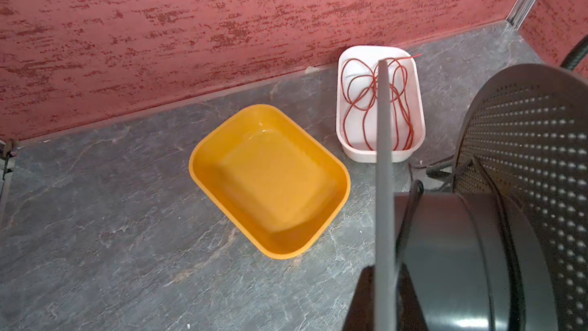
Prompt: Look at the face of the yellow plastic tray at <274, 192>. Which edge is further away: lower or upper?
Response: upper

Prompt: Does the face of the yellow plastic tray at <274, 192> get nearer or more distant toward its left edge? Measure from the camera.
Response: more distant

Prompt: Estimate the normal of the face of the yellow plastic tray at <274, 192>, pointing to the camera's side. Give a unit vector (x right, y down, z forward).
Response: [-0.17, -0.40, -0.90]

